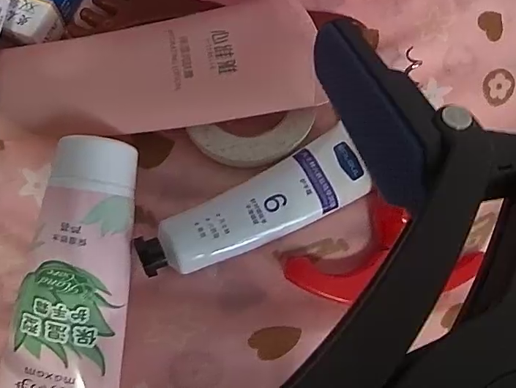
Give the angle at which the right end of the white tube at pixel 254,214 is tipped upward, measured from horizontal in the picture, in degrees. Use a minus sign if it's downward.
26
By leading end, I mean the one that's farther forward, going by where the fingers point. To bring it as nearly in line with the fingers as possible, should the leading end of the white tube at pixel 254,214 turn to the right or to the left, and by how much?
turn it 72° to the left
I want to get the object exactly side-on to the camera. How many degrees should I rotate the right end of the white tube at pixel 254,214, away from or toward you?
turn it 18° toward me
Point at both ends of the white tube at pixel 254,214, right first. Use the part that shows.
360,154 and 140,261
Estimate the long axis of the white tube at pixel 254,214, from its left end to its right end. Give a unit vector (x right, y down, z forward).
x=0.85, y=-0.42, z=0.32
